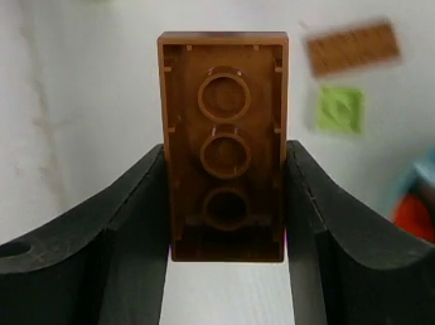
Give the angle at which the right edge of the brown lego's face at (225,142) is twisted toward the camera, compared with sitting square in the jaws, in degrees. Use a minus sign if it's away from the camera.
-1

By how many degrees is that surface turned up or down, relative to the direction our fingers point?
up by 36°

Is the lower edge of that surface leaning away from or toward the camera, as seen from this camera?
away from the camera

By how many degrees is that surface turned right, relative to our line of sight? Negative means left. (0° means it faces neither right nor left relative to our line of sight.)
-2

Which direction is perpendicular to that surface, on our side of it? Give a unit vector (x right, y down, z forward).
(-0.04, 0.37, -0.93)

